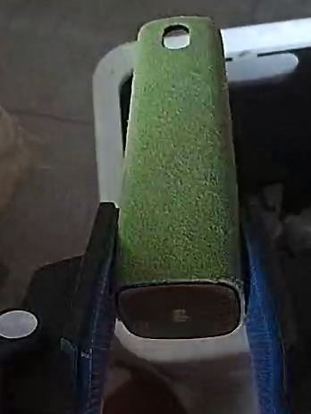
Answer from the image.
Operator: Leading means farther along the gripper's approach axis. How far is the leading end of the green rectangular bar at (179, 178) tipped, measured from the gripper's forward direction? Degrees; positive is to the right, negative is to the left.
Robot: 0
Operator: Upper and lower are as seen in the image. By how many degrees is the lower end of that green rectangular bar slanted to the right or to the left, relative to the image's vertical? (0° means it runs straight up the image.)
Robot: 1 deg right
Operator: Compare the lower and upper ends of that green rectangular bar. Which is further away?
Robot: Upper
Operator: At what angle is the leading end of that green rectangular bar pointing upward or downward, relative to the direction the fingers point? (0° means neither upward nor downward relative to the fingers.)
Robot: 28 deg up
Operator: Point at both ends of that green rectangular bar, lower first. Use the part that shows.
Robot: (182, 339) and (176, 16)
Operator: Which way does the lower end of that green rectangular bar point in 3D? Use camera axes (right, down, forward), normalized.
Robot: (-0.01, 0.82, -0.57)
